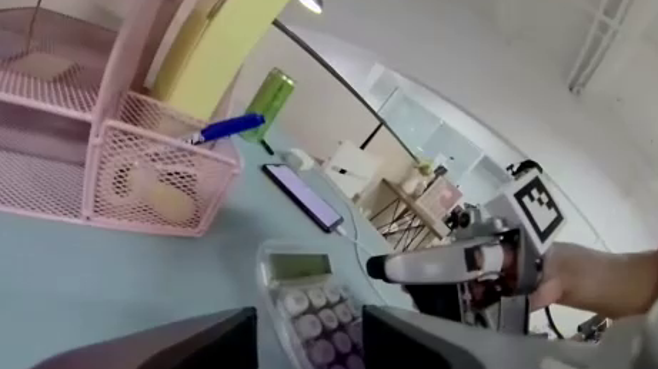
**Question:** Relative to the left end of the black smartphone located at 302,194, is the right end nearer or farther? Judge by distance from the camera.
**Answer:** Nearer

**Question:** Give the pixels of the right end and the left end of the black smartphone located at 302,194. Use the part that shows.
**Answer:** 337,227 and 266,162

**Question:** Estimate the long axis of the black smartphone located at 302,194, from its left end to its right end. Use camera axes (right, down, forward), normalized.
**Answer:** (0.74, 0.66, -0.15)

